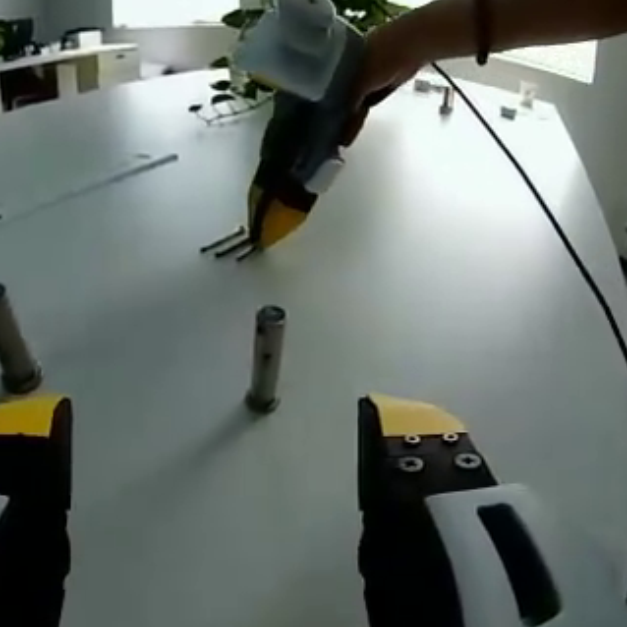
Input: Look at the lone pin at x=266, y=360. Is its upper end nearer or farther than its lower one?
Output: nearer
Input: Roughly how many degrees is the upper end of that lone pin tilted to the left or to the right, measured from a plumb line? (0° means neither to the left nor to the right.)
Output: 0°
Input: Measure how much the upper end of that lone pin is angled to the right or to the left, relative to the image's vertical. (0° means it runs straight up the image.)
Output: right by 6°
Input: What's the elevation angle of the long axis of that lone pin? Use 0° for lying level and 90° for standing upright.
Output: 89°
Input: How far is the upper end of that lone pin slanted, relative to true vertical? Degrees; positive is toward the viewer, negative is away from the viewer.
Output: -1
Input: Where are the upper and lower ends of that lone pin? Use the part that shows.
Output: x=272, y=305 and x=260, y=414
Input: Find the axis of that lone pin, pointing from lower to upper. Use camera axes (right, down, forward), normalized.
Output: x=0.12, y=-0.78, z=-0.62
